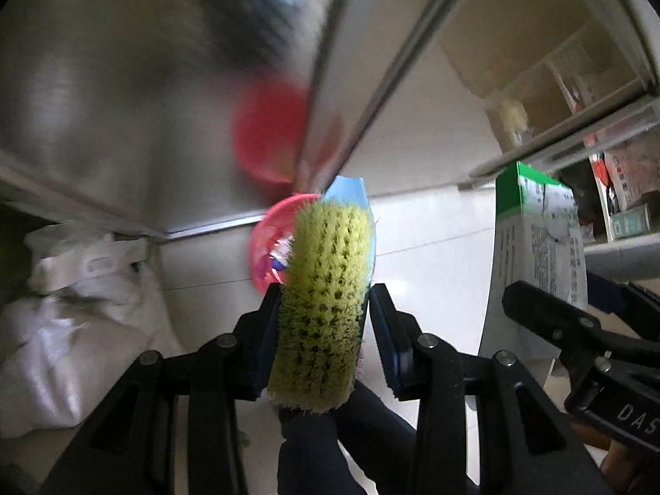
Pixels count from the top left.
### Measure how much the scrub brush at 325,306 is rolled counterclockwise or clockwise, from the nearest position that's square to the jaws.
9 degrees CW

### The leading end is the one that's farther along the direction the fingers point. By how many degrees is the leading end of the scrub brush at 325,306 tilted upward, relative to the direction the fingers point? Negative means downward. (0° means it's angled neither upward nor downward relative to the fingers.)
59

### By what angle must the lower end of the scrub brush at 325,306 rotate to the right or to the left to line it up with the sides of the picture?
turn it 8 degrees right

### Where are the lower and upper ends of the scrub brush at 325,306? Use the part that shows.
309,411 and 340,200

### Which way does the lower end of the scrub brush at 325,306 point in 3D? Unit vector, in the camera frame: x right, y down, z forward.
x=-0.14, y=0.98, z=-0.17

